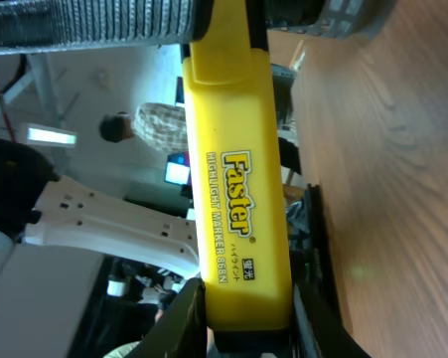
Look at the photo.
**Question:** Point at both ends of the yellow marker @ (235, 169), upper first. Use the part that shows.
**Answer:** (218, 0) and (252, 332)

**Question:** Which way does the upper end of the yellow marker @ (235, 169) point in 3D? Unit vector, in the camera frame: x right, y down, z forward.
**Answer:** (-0.10, -0.99, 0.00)

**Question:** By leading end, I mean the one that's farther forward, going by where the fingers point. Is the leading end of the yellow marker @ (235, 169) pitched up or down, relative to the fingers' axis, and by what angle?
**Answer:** up by 66°

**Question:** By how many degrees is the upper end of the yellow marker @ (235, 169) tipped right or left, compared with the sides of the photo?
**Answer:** left by 6°

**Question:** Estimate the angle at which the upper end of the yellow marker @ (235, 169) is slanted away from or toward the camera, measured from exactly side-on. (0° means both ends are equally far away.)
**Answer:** away by 2°

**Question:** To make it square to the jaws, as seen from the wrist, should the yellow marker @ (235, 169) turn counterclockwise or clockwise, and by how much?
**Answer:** turn it clockwise by 7°

